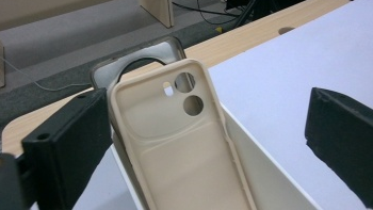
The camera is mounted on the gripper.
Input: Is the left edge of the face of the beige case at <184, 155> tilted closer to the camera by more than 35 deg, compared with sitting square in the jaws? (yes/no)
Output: No
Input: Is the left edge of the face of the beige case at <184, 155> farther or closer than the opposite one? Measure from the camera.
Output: Closer
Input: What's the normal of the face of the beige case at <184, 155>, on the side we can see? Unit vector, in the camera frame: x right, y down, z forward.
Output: x=0.22, y=-0.04, z=-0.97
